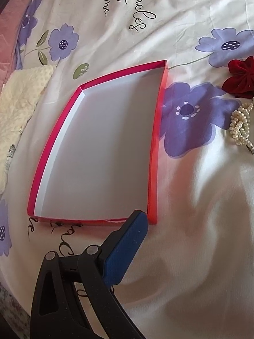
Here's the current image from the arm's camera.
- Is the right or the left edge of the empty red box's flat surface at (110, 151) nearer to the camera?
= right
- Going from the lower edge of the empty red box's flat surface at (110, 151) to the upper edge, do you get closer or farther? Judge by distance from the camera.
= farther
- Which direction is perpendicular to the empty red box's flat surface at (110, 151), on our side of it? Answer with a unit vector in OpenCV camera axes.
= x=-0.44, y=-0.48, z=-0.76
